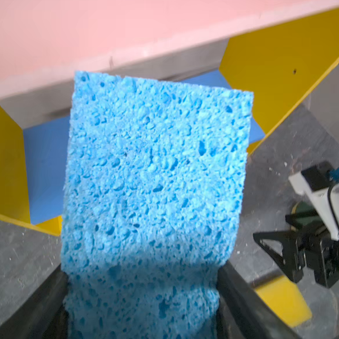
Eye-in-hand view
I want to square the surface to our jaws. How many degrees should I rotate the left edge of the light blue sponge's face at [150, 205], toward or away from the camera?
Turn it 2 degrees away from the camera
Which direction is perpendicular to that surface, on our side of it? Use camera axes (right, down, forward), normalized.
x=0.19, y=0.07, z=-0.98
